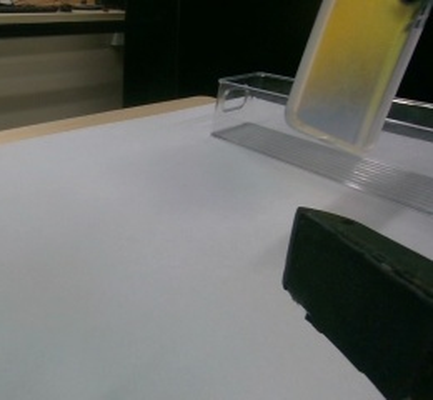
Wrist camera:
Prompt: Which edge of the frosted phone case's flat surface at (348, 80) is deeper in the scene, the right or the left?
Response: The right edge

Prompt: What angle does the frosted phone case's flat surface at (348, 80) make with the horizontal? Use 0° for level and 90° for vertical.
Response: 66 deg

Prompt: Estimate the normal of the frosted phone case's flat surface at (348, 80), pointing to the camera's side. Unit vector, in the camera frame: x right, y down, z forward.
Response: x=0.39, y=0.13, z=-0.91

